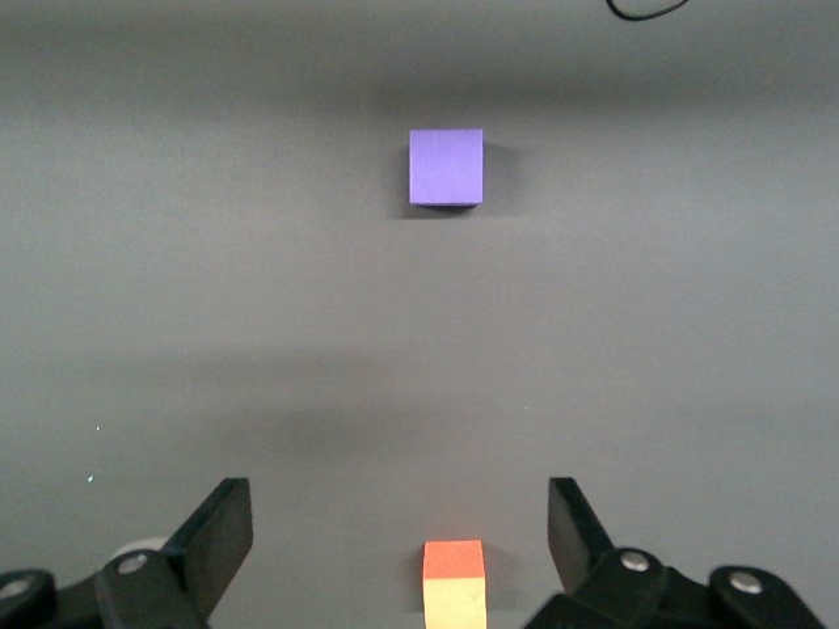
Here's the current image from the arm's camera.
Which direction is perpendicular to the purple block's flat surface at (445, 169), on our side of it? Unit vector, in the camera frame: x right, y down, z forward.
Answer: x=-0.03, y=0.15, z=-0.99
